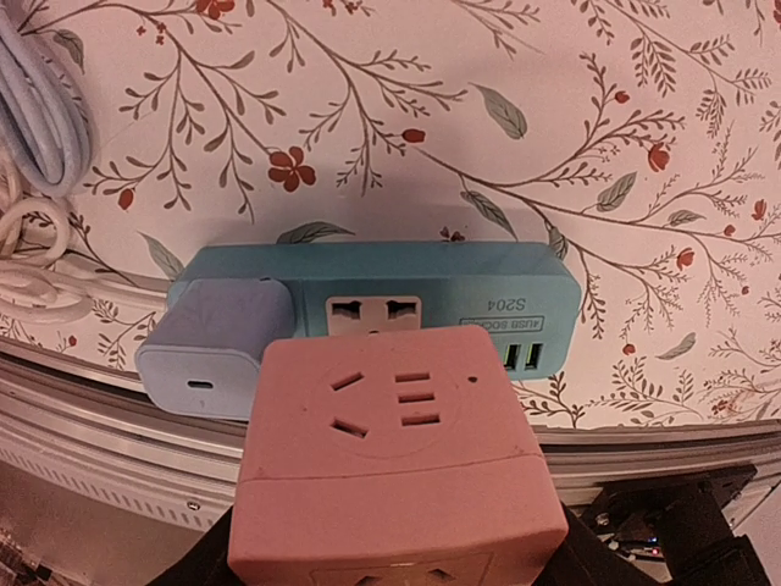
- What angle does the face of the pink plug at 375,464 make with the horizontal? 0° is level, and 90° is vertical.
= 85°
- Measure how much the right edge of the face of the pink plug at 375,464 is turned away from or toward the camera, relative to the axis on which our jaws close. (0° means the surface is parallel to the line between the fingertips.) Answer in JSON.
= {"direction": "none", "degrees": 0}
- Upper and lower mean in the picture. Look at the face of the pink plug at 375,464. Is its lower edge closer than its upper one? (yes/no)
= yes
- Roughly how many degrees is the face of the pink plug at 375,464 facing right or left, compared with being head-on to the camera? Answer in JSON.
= {"direction": "left", "degrees": 4}
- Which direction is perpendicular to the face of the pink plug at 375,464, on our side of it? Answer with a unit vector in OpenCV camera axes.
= [-0.03, -0.83, -0.55]
